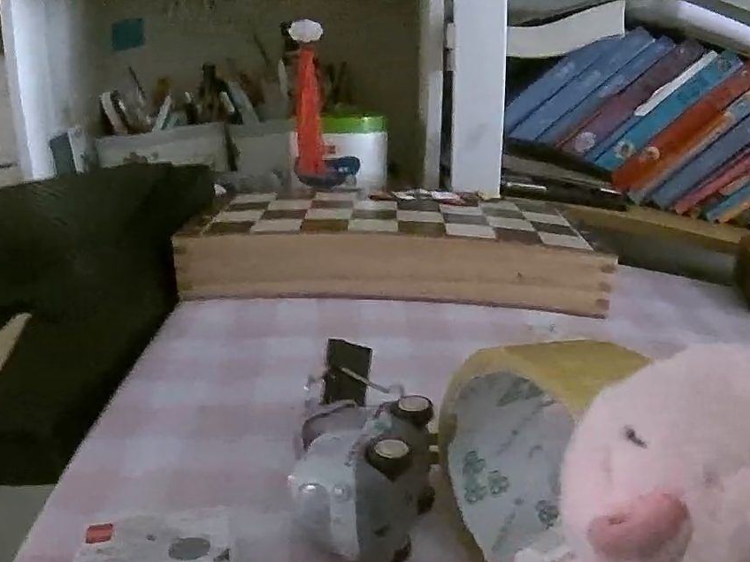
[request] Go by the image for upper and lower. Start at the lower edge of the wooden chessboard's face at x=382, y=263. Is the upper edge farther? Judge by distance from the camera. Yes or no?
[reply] No.
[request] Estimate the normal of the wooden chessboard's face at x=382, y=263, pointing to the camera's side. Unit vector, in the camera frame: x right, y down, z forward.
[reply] x=-0.03, y=0.21, z=-0.98
